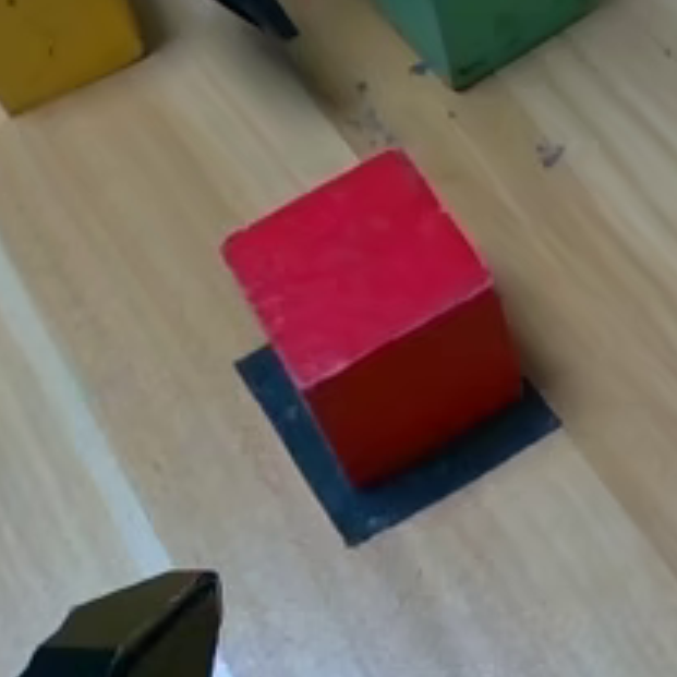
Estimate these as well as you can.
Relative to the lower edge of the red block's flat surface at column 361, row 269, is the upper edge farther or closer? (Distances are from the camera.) farther
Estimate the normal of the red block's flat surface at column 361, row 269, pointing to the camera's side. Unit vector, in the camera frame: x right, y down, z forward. x=-0.24, y=-0.55, z=-0.80
